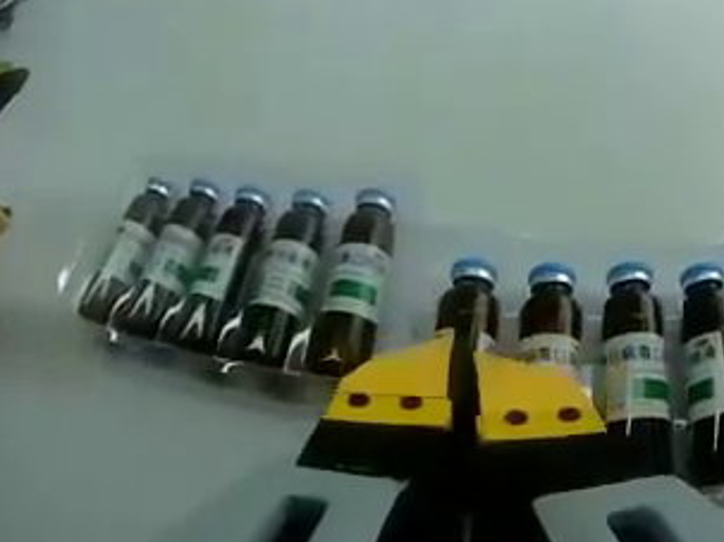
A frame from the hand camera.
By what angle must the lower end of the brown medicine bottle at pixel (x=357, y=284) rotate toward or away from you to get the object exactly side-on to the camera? Turn it 30° away from me.
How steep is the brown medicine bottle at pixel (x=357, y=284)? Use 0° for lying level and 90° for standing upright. 1°.
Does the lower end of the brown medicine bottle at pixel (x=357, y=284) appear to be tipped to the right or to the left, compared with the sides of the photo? Left.
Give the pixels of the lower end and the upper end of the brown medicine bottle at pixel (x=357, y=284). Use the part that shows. (x=334, y=377) and (x=382, y=191)
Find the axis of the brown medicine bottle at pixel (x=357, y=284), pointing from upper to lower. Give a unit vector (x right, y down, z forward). x=-0.22, y=0.83, z=-0.51
